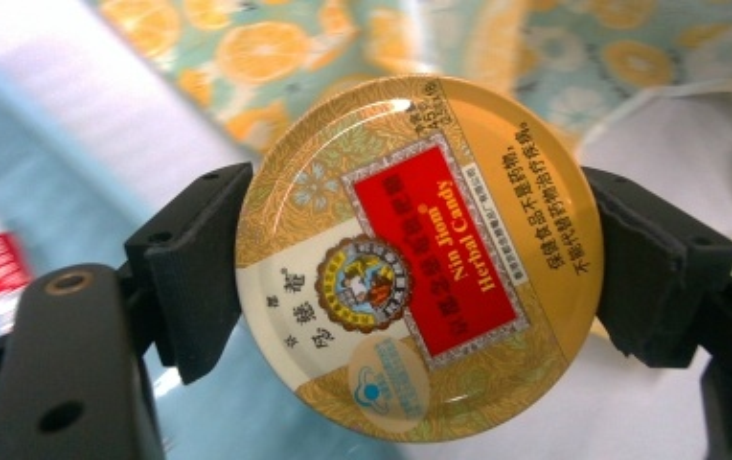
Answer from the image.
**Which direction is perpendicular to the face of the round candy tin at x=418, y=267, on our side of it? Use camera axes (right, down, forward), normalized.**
x=-0.03, y=0.02, z=-1.00

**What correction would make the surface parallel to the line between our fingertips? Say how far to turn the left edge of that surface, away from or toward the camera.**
0 degrees.

